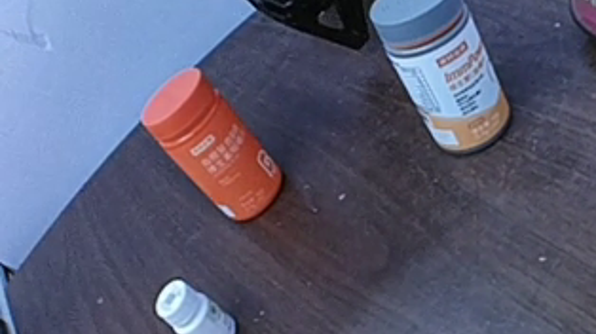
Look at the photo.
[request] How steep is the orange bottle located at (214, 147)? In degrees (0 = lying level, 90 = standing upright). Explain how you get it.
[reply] Ends: upper (164, 85); lower (265, 208)
Axis, lower to upper (right, down, forward): [-0.53, -0.67, -0.52]
Up: [-0.53, -0.64, -0.55]
Result: 88 degrees.
